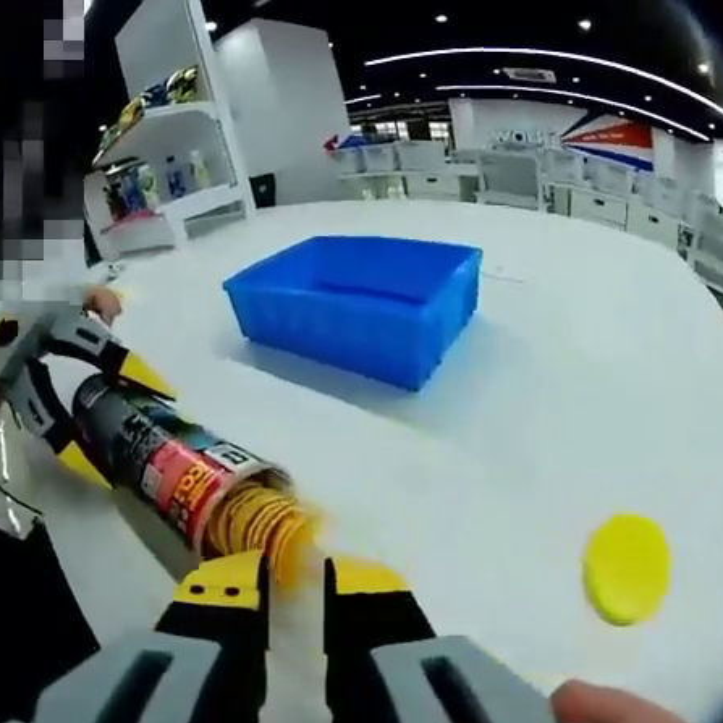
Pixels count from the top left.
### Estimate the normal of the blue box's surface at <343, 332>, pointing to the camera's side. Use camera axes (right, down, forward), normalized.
(-0.52, 0.58, -0.62)

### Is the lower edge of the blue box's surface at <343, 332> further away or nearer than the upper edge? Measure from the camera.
further away

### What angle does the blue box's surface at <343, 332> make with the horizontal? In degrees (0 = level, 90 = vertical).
87 degrees

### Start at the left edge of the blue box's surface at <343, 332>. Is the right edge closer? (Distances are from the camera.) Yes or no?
yes

